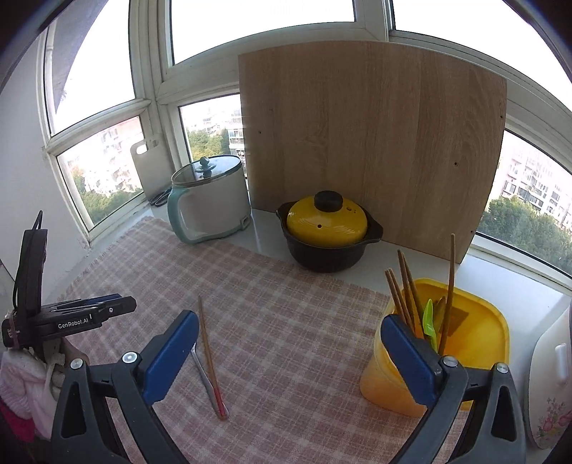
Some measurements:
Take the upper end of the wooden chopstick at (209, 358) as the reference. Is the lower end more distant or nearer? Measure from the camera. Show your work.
Ends: lower (224, 419); upper (199, 295)
Axis, upper to lower (right, down, forward): (0.35, 0.54, -0.76)
Result: nearer
